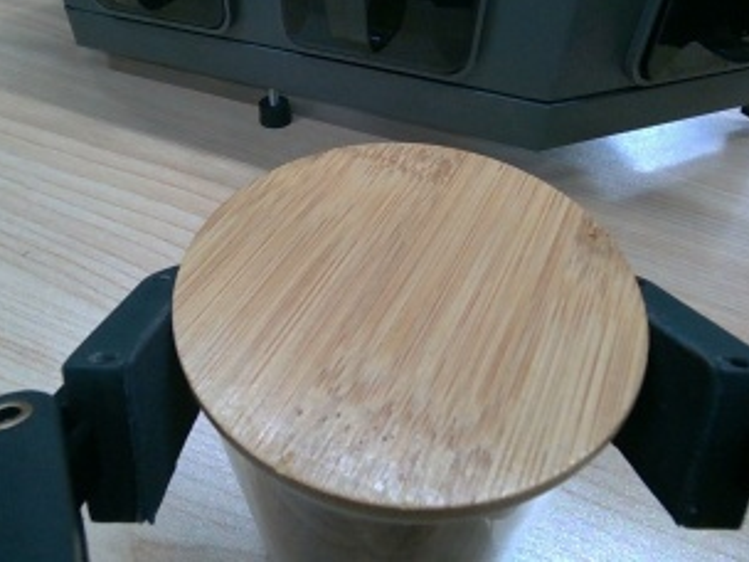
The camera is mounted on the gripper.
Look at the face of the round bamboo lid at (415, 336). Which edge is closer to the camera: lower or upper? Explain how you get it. Normal (right, down, forward): [0.02, -0.66, -0.75]
Result: lower
